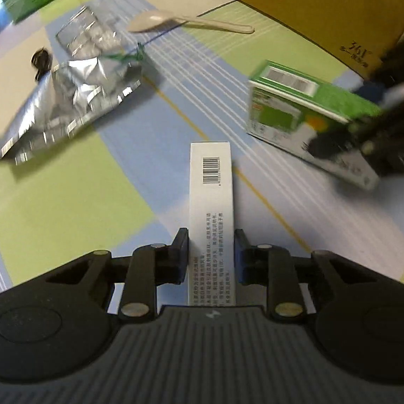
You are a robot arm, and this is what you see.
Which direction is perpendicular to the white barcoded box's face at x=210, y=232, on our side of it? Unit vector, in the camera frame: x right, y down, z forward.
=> [-0.05, -0.27, -0.96]
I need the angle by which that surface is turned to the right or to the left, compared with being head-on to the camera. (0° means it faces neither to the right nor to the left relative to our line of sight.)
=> left by 1°
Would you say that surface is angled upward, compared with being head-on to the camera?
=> yep
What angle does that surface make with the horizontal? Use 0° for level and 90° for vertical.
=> 1°
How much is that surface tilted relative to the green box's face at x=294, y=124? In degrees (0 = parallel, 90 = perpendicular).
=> 84°
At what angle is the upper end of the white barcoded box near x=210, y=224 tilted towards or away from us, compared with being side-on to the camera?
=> away by 13°
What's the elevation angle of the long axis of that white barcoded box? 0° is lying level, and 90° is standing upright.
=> 1°
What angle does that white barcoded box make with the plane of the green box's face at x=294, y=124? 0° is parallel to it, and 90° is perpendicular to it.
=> 58°
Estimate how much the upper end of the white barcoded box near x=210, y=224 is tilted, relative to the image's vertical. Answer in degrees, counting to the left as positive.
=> -1
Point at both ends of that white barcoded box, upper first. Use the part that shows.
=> x=211, y=142 and x=210, y=306
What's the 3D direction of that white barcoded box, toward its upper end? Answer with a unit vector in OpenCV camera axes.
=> [0.02, -0.96, 0.28]
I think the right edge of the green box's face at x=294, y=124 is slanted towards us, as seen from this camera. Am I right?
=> yep
